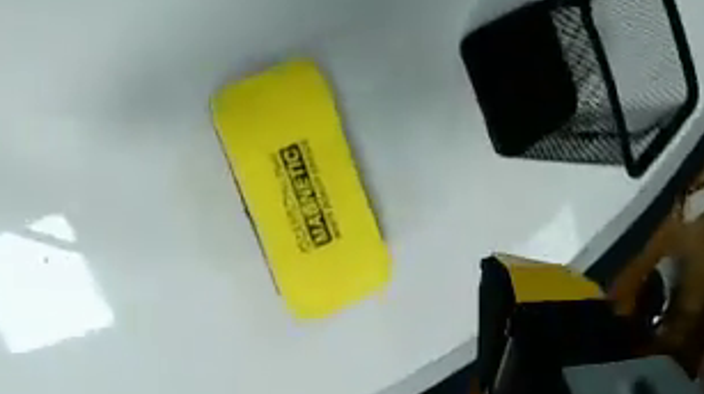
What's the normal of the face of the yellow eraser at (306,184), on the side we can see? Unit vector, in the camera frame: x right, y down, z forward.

(0.33, 0.14, -0.93)

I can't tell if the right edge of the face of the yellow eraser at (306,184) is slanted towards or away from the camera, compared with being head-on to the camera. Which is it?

away

